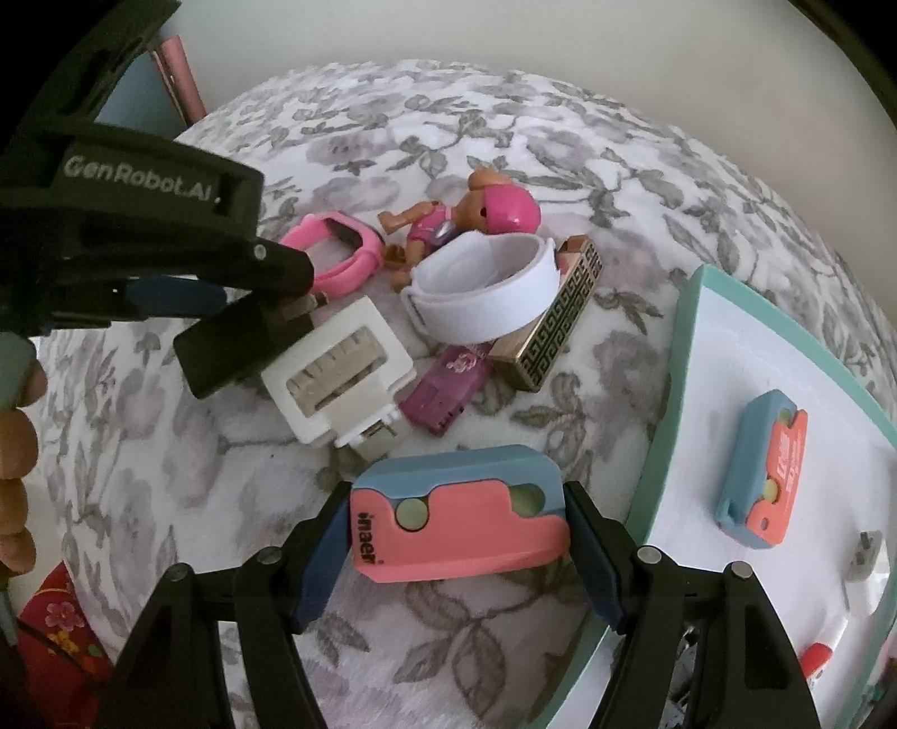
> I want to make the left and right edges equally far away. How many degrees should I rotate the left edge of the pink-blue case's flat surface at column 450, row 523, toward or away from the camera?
turn it 3° toward the camera
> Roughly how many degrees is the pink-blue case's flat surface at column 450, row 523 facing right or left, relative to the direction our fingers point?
3° left
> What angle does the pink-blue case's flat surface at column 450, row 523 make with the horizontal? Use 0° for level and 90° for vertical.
3°
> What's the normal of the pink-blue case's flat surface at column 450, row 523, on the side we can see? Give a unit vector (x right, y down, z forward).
x=-0.06, y=-0.48, z=-0.88
